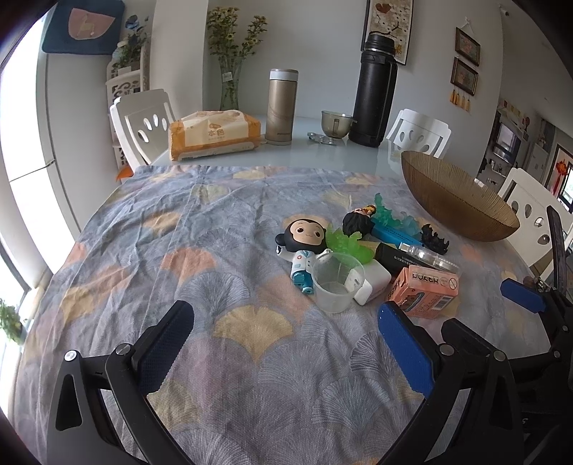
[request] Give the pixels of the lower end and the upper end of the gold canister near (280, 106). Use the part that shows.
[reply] (278, 144) and (283, 68)
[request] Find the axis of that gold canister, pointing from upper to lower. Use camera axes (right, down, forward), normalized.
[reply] (-0.08, 0.79, 0.61)
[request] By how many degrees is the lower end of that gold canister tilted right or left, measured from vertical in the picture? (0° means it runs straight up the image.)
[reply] 4° left
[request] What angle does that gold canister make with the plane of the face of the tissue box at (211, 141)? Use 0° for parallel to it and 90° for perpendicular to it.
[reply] 12°
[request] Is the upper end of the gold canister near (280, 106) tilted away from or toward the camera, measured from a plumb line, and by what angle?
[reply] 1° away from the camera
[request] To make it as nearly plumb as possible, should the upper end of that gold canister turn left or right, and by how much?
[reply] turn it 1° right
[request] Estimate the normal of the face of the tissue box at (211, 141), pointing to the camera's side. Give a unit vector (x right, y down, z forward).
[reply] (0.46, 0.39, -0.80)
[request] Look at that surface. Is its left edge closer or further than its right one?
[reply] closer
